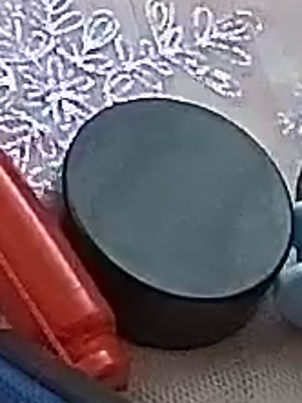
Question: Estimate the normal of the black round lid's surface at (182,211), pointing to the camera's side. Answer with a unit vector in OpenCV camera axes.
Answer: [0.33, -0.59, -0.74]

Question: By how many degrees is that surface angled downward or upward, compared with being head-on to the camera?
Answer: 38° up.

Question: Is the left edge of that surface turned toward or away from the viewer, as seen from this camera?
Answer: Toward.

